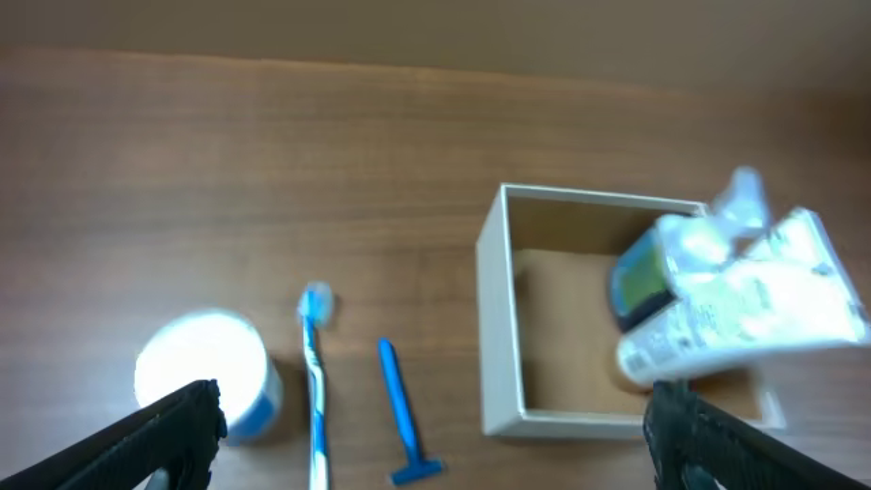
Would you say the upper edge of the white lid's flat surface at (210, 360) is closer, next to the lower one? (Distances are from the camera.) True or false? false
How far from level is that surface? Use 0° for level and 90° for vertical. 5 degrees
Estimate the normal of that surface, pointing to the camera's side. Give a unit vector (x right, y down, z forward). x=0.17, y=-0.43, z=-0.89
